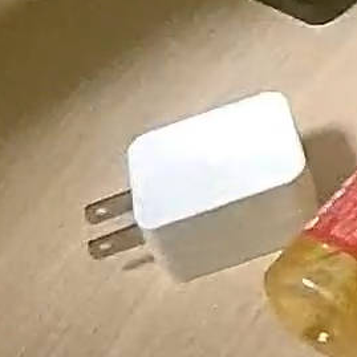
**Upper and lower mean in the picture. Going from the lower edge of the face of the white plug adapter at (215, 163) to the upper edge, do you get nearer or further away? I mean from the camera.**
Further away.

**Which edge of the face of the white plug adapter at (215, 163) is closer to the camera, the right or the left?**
Right.

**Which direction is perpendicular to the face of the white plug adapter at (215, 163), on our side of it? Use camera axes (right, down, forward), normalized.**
(-0.31, -0.65, -0.69)

